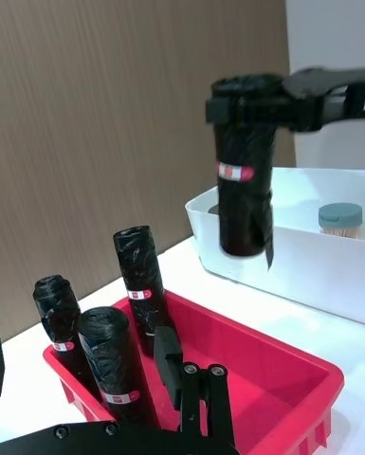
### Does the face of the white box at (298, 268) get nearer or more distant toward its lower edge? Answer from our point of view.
more distant

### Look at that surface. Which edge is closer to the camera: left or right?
the right edge

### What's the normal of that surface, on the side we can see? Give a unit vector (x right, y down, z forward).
[-0.67, 0.49, -0.56]

